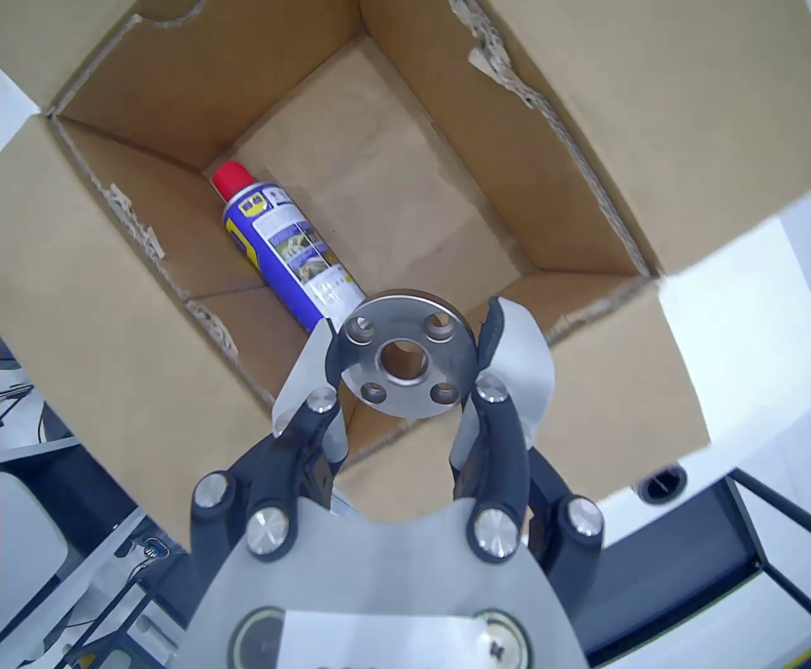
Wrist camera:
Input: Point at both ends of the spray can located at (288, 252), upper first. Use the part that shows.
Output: (222, 165) and (343, 324)
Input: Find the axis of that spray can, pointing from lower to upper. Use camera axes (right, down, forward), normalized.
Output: (-0.59, -0.80, -0.13)
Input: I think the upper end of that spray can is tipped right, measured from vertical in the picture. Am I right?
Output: no
